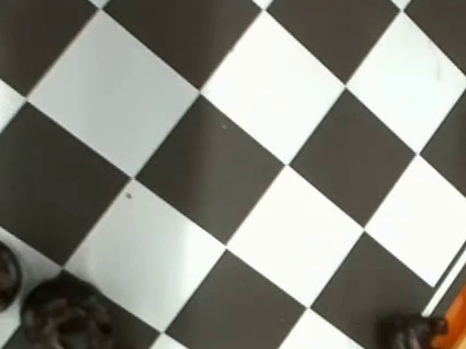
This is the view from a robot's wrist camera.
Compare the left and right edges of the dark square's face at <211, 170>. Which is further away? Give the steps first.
Normal (right, down, forward): [0.22, -0.05, -0.98]
Result: Right.
